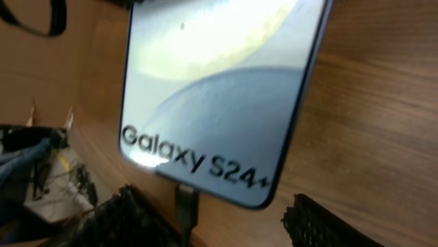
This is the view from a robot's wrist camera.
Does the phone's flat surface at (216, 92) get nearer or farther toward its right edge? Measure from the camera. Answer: Nearer.
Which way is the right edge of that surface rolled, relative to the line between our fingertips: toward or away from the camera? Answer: Toward.
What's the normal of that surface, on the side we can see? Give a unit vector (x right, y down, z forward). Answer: (-0.33, 0.12, -0.94)
